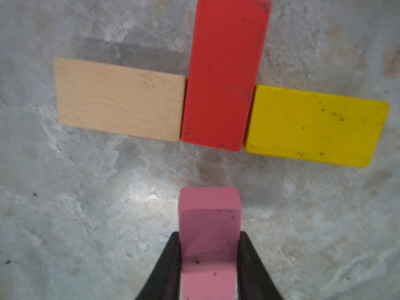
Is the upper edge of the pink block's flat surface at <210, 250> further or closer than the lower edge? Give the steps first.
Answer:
Normal (right, down, forward): [-0.03, 0.30, -0.95]
Result: Closer
